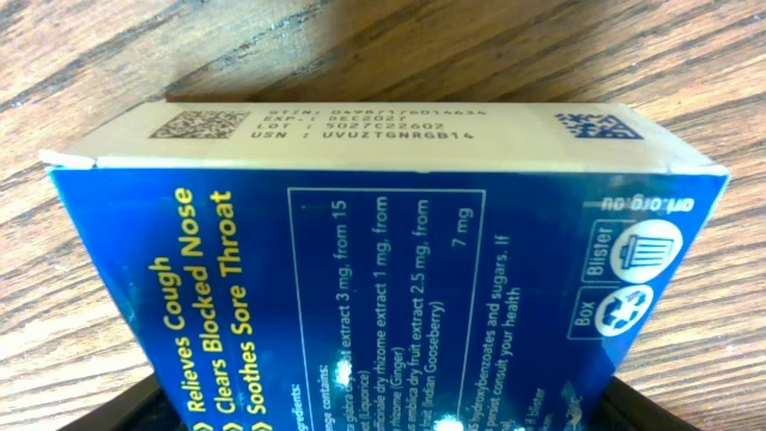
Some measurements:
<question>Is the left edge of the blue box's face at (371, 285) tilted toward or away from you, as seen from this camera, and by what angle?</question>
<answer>Away by 2°</answer>
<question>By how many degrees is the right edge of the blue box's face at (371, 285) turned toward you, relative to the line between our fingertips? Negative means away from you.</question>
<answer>1</answer>
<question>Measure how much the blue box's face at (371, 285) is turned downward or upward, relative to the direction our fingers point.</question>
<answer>Down by 1°</answer>
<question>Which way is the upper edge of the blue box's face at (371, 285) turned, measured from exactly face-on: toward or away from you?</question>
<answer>Toward</answer>
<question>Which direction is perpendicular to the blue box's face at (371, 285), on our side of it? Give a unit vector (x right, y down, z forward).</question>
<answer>(-0.01, 0.43, -0.90)</answer>
